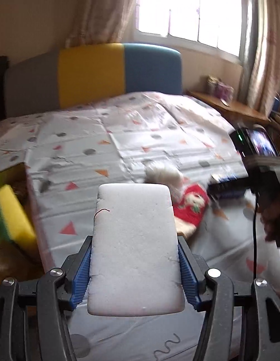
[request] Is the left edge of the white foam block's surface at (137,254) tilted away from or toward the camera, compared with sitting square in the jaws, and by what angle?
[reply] 2° toward the camera
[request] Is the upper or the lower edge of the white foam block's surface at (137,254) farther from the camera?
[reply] the upper edge
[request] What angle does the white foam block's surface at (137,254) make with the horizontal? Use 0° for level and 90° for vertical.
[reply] 5°
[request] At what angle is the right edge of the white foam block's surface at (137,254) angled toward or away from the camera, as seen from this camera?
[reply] 4° away from the camera
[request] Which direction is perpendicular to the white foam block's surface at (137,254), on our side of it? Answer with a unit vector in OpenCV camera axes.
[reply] [0.08, -0.71, -0.70]
